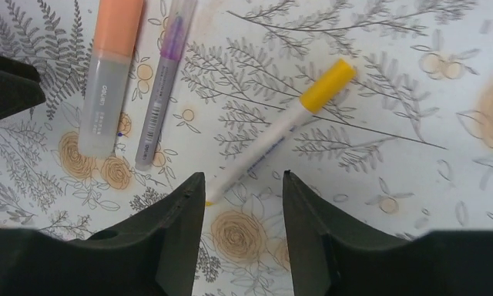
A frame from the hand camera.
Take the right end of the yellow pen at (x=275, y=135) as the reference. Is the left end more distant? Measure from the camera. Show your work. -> Ends: left (x=204, y=202); right (x=349, y=64)
Axis, right to left (right, down, forward): [-0.64, 0.63, 0.44]
Result: Yes
